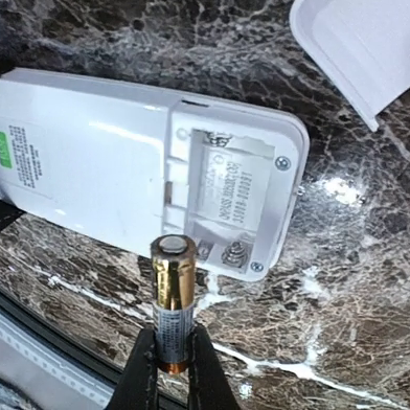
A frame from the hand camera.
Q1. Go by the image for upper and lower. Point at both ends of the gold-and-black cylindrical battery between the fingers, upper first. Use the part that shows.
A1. (177, 235) and (171, 373)

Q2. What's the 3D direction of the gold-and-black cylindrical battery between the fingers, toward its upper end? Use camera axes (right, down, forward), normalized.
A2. x=0.06, y=-0.92, z=-0.39

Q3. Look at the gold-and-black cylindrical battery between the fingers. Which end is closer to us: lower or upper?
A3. The upper end.

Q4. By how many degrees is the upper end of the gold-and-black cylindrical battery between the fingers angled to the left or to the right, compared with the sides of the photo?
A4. 3 degrees to the right.

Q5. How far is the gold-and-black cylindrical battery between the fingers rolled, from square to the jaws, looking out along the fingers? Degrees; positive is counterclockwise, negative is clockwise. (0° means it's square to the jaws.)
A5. -2

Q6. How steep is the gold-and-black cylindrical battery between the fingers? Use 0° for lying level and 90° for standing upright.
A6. 15 degrees.

